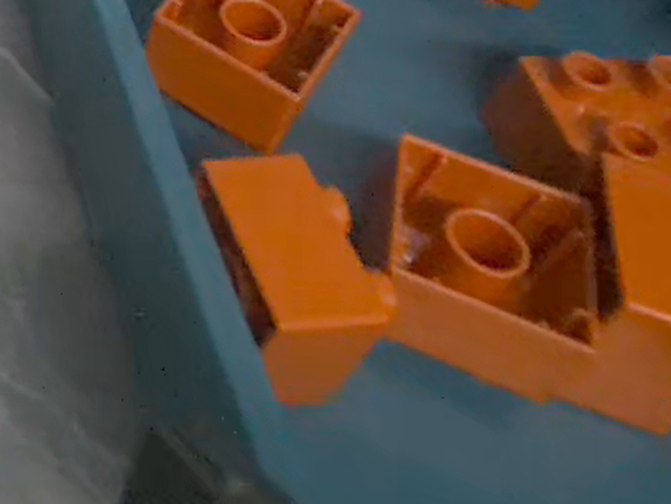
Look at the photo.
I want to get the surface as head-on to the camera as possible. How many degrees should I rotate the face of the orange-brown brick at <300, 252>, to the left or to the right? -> turn it left by 16 deg
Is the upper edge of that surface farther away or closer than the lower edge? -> farther away
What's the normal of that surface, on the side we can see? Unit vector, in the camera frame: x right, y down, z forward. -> (0.26, -0.42, -0.87)
